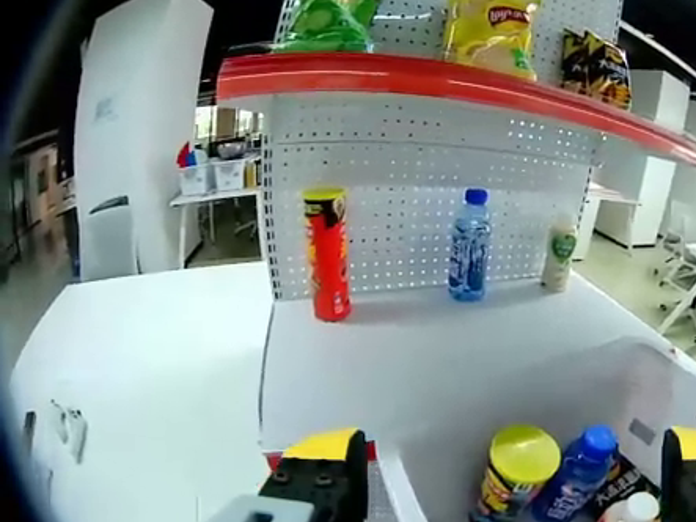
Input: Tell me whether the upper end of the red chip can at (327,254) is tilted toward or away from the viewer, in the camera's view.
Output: toward the viewer
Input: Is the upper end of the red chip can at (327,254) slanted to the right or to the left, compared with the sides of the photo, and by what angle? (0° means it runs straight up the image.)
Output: 5° to the left
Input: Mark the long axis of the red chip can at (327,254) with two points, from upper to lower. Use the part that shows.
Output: (323,187) and (336,321)
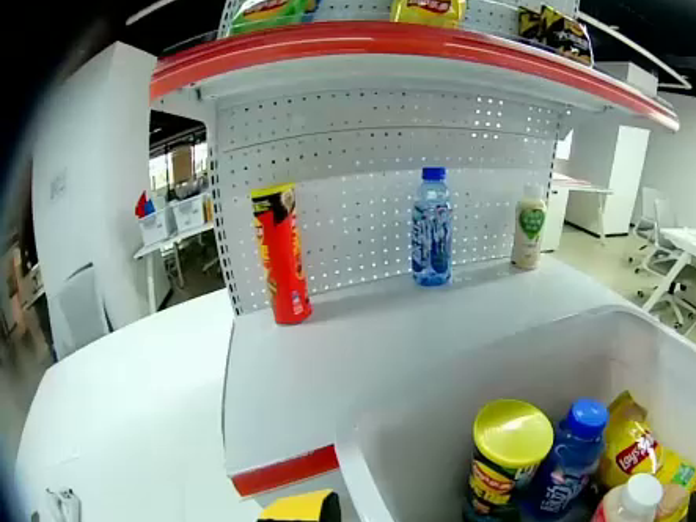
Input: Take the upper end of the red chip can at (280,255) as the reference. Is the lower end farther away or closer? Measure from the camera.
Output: farther away
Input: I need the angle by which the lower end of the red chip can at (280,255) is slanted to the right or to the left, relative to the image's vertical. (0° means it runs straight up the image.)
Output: 9° to the right
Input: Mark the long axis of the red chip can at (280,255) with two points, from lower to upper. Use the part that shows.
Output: (295,324) and (273,185)
